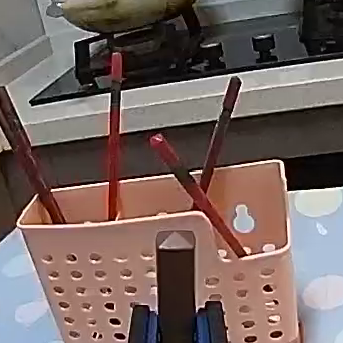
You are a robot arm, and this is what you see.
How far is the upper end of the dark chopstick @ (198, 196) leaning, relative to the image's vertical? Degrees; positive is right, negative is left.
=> -37
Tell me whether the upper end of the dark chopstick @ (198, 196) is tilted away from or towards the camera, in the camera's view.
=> Towards
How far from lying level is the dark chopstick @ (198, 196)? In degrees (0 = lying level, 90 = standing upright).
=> 62 deg
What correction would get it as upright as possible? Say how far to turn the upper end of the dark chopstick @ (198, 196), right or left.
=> Turn it right by 18 deg
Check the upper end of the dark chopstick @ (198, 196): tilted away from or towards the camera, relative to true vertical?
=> Towards
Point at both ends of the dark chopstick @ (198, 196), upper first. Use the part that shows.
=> (152, 135) and (243, 256)
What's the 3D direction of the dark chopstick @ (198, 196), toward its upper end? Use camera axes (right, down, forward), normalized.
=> [-0.45, -0.59, -0.67]
